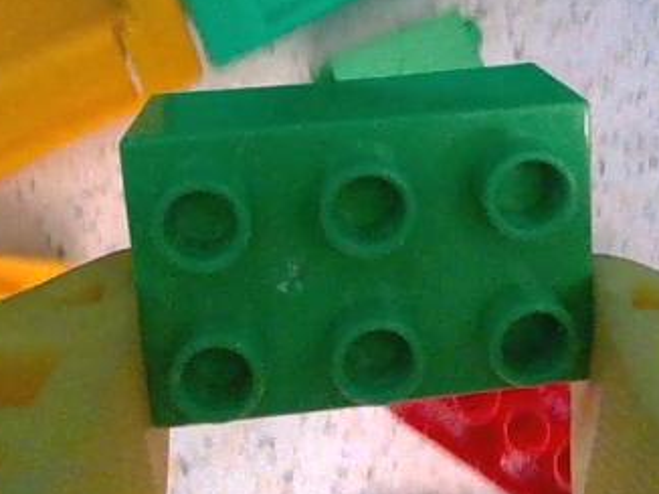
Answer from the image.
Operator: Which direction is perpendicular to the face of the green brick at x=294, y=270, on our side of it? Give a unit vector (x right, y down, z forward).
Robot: [0.04, 0.37, -0.93]
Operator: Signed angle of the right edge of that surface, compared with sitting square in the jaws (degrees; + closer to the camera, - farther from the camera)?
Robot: -5
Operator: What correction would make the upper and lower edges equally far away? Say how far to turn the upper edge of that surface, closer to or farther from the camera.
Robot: Turn it farther from the camera by 23°.
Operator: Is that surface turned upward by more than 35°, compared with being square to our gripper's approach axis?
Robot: No.
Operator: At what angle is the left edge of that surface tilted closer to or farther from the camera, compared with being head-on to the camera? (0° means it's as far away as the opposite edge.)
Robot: 0°.
